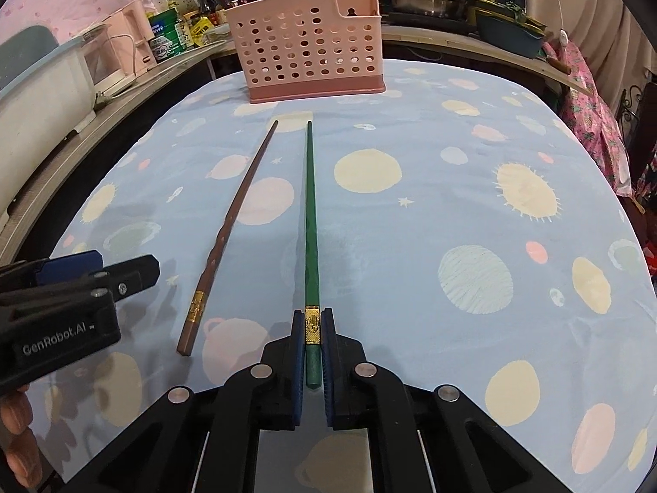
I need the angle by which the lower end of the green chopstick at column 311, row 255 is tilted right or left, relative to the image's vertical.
Right by 1°
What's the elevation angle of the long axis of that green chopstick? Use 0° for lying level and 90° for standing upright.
5°
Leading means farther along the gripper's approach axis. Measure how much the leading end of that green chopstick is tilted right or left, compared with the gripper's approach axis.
Left by 2°
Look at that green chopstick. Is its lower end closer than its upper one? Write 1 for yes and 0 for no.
1
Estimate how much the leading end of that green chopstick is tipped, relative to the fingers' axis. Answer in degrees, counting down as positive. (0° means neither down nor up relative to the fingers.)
-35
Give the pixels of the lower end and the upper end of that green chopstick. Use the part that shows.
column 314, row 389 and column 308, row 121
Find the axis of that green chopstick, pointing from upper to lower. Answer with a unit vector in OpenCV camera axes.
(0.06, 0.75, -0.66)
